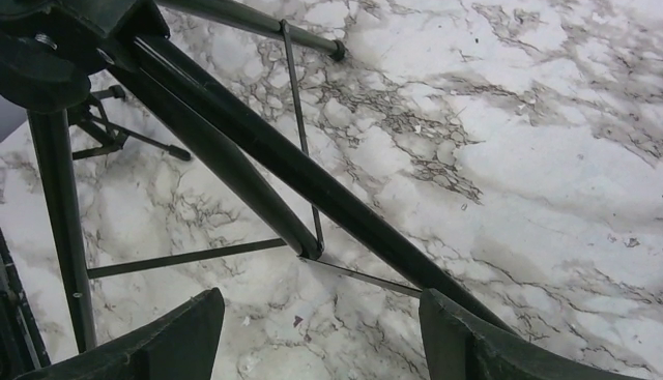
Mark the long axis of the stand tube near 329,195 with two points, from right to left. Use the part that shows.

506,335 and 134,42

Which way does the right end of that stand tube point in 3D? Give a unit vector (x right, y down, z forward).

[0.76, 0.60, 0.25]

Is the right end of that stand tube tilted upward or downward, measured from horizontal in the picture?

down

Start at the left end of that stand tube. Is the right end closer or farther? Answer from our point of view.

farther

